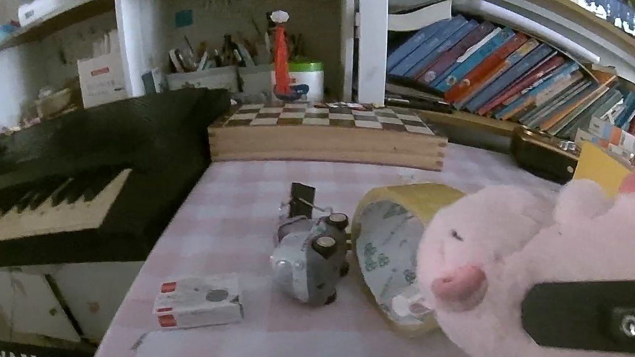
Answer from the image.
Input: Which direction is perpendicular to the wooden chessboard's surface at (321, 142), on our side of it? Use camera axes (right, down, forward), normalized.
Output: (-0.03, 0.29, -0.96)
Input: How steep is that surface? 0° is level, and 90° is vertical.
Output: 83°
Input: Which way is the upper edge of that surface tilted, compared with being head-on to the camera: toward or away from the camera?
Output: toward the camera
